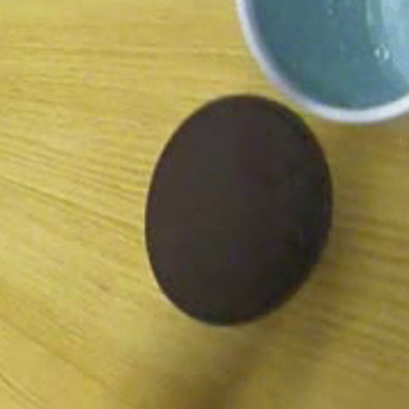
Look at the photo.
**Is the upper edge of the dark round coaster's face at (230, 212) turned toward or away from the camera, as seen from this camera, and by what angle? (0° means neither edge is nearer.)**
Away by 2 degrees.

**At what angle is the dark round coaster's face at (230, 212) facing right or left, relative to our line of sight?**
Left by 36 degrees.

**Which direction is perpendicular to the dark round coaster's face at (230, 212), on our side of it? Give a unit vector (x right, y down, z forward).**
(-0.61, -0.04, -0.79)

